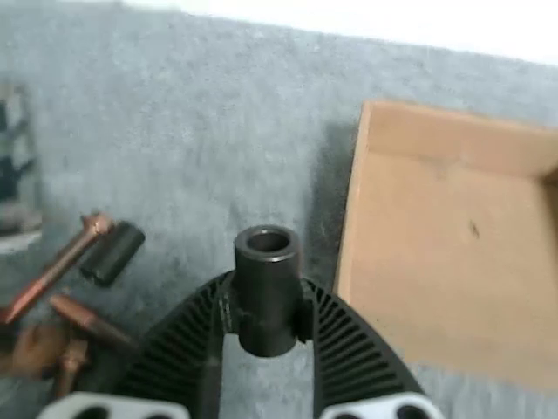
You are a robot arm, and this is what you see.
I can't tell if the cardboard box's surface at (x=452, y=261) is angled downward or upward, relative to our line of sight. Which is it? upward
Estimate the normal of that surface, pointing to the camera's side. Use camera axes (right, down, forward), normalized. (0.03, -0.63, -0.78)
